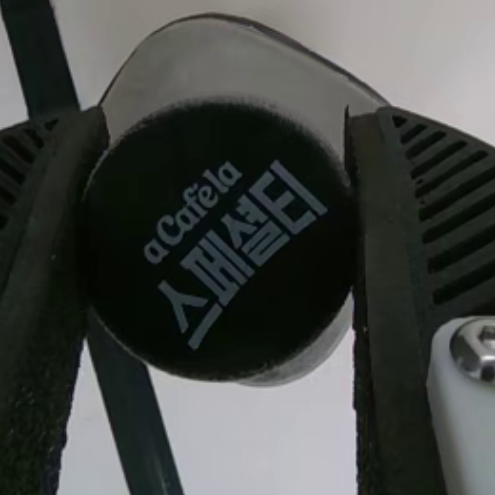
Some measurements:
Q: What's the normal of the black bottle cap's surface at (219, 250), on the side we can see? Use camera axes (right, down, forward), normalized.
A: x=-0.10, y=0.27, z=-0.96
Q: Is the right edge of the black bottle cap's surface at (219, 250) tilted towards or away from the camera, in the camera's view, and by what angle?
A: towards by 8 degrees
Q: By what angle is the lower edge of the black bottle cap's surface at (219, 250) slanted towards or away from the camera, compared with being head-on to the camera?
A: away by 16 degrees
